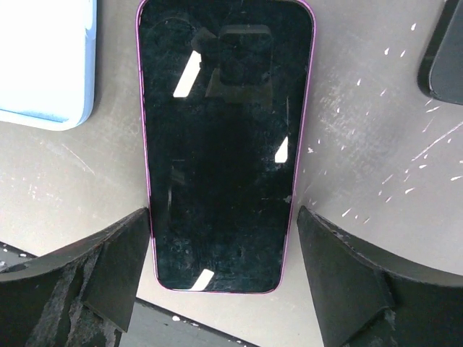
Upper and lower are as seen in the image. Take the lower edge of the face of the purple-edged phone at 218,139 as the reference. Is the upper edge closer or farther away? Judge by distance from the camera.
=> closer
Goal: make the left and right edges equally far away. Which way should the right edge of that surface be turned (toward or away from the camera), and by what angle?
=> turn it away from the camera by 3°
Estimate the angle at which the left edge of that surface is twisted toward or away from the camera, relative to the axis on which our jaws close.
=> away from the camera by 1°
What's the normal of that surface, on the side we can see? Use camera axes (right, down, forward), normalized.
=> (0.00, 0.38, -0.93)
